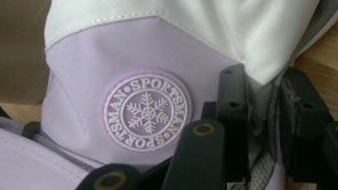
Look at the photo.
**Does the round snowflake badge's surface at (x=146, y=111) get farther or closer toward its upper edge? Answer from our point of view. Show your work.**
Normal (right, down, forward): x=-0.06, y=0.20, z=-0.98
Result: closer

